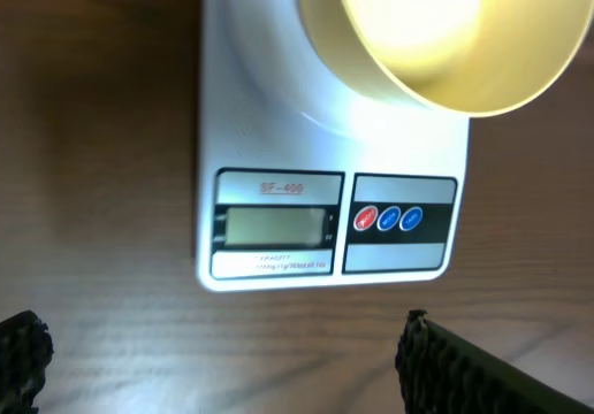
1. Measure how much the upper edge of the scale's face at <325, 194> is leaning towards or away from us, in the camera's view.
11 degrees towards us
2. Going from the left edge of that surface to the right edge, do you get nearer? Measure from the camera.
no
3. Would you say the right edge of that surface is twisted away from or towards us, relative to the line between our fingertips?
away from us
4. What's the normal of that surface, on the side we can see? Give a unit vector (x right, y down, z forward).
[0.42, 0.20, -0.88]
